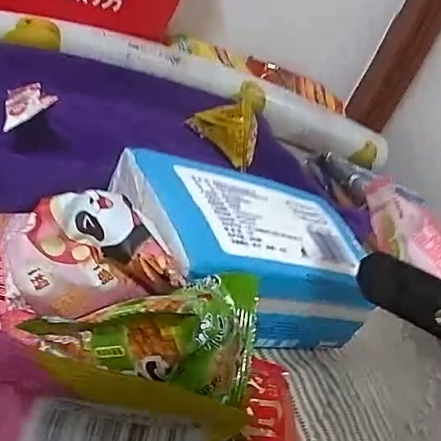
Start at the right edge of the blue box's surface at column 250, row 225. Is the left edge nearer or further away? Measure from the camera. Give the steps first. Normal (right, down, forward): (0.49, -0.73, -0.47)
Result: Nearer
